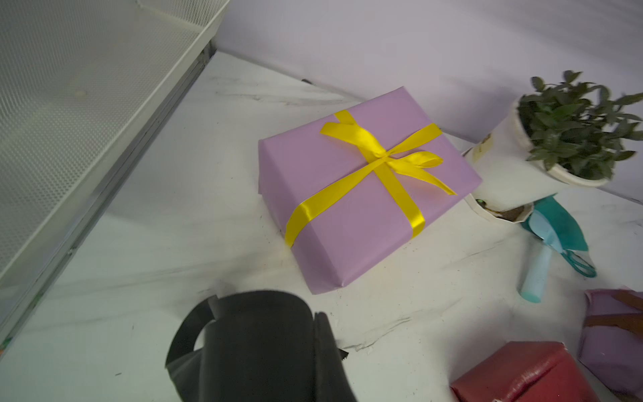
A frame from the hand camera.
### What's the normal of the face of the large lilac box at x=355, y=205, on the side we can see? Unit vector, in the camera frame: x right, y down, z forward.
(0.22, -0.40, -0.89)

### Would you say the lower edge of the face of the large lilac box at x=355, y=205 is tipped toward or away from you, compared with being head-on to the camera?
toward

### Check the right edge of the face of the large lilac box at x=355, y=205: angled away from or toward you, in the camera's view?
away

